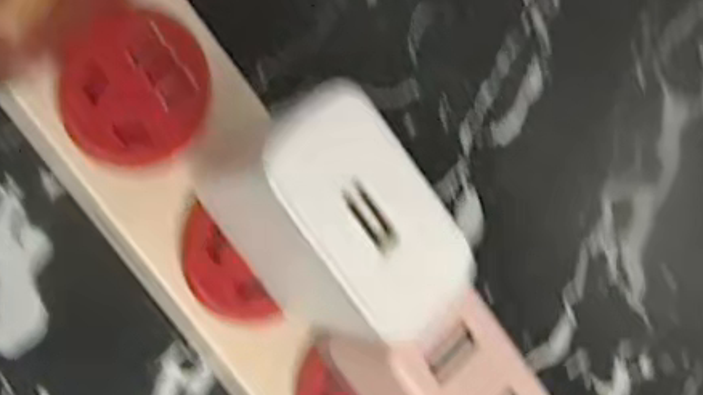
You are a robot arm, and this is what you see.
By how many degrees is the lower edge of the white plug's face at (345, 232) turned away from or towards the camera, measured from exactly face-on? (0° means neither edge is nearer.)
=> away from the camera by 1 degree
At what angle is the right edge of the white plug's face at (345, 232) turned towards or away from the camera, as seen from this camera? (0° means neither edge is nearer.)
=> away from the camera by 20 degrees
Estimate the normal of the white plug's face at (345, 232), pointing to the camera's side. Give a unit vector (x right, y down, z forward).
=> x=0.34, y=-0.01, z=-0.94
